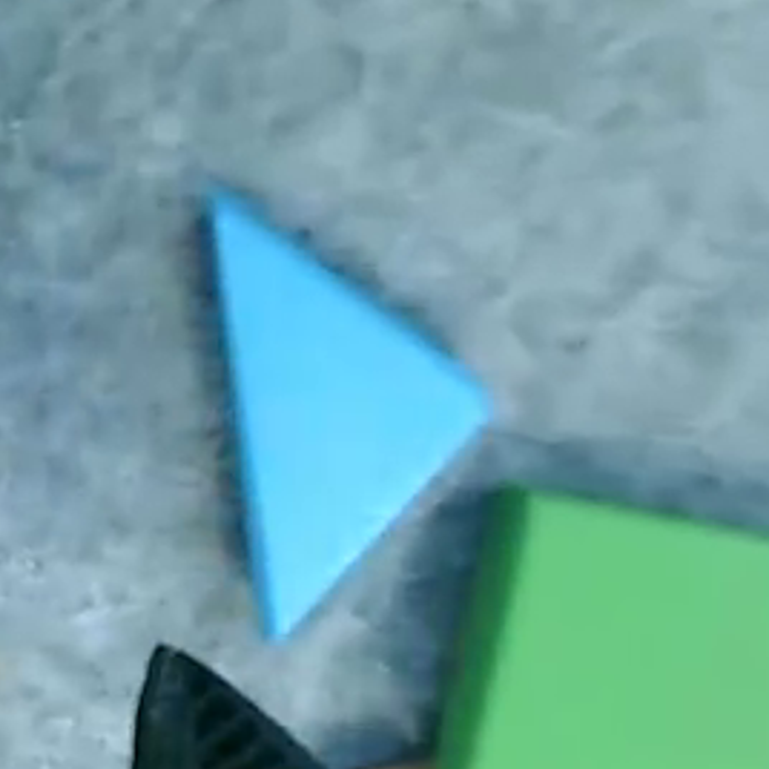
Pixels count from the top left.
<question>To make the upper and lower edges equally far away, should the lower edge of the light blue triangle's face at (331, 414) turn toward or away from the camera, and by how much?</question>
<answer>Turn it 21° toward the camera</answer>
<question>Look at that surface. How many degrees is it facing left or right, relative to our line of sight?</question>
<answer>12° right</answer>
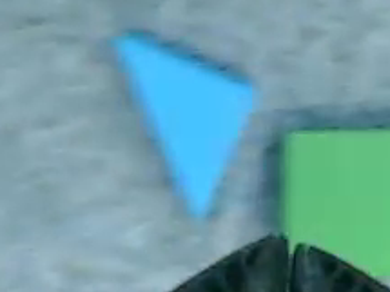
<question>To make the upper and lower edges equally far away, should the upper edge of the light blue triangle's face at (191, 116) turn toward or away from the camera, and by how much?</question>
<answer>Turn it 12° away from the camera</answer>
